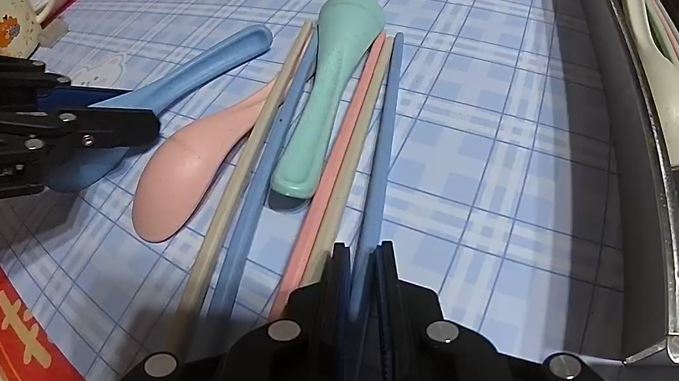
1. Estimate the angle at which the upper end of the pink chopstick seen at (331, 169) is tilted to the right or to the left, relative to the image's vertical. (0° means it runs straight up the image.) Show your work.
Ends: upper (382, 32); lower (282, 305)
Result: right by 20 degrees
